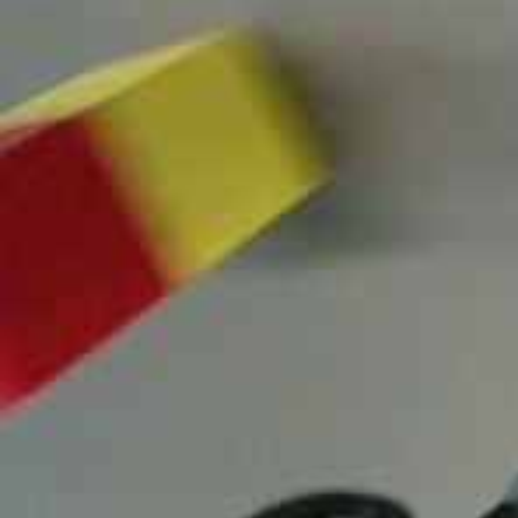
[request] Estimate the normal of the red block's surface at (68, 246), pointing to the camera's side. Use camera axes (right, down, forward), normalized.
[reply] [0.71, -0.17, -0.69]
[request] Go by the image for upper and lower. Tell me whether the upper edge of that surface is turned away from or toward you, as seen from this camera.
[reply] away from me
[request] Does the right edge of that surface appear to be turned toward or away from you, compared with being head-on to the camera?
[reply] away from me
